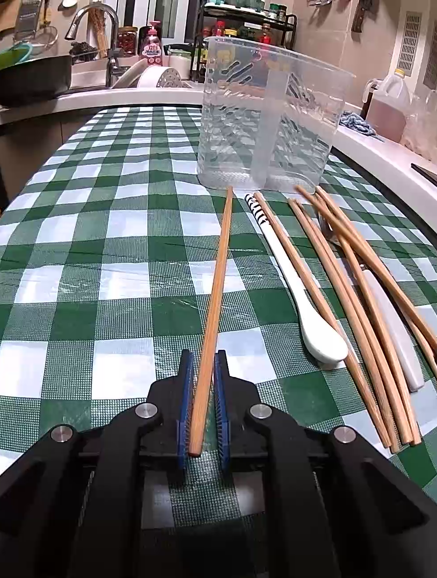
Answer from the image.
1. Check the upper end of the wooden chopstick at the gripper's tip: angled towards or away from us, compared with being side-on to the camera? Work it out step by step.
Ends: upper (230, 186); lower (192, 456)
Axis, lower to upper (right, down, forward): [0.09, -0.67, 0.74]
Result: away from us
